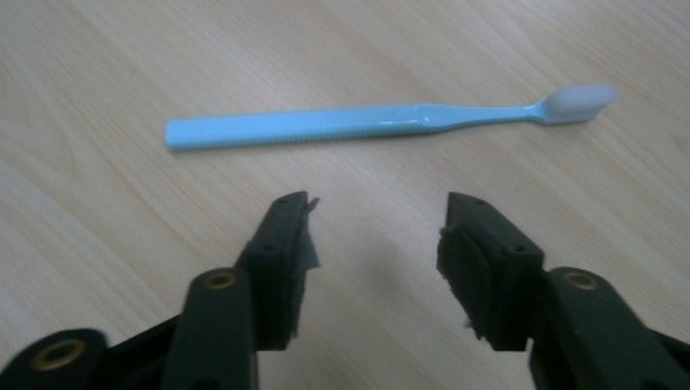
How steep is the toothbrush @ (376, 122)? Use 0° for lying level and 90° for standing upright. 1 degree
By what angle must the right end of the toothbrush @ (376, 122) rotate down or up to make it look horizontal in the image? turn it 4 degrees down
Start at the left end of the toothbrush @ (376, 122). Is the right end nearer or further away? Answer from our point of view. further away
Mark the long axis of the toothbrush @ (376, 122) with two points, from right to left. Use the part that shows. (614, 107) and (164, 136)
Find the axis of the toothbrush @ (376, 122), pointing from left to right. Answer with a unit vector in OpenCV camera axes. [0.99, -0.09, 0.12]
